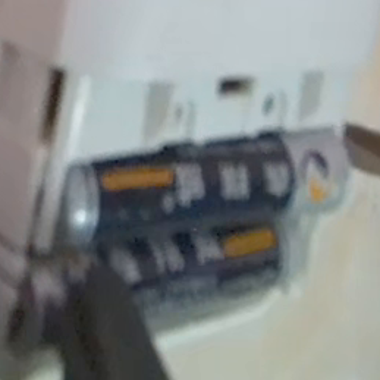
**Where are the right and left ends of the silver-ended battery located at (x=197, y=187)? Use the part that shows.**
(x=349, y=163) and (x=51, y=210)

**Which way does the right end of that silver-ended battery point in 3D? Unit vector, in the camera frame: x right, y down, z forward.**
(0.70, -0.12, 0.70)

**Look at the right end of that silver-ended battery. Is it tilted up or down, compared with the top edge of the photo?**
up

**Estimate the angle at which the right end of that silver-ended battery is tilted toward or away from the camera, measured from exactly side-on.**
46° away

